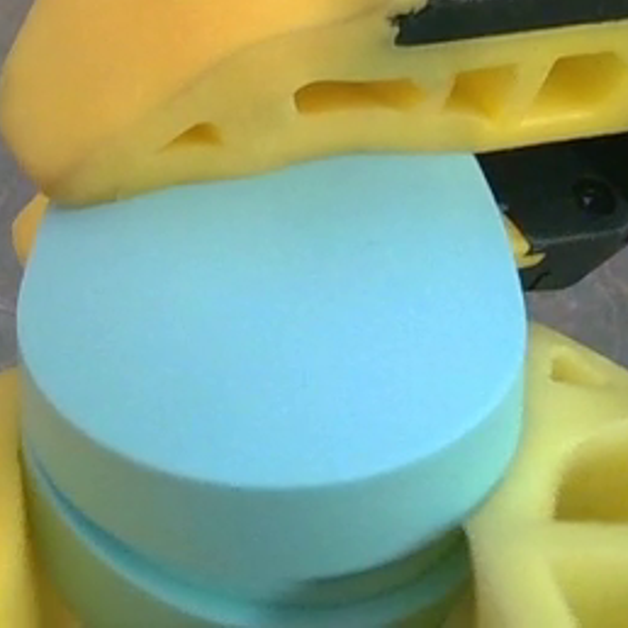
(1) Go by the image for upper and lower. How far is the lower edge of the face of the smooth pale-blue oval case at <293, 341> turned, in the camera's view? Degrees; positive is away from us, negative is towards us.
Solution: -45
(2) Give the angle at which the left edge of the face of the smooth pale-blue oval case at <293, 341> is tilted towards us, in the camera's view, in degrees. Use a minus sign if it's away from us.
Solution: 3
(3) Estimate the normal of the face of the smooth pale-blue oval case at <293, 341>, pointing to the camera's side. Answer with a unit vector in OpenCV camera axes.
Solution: x=0.05, y=-0.73, z=-0.68
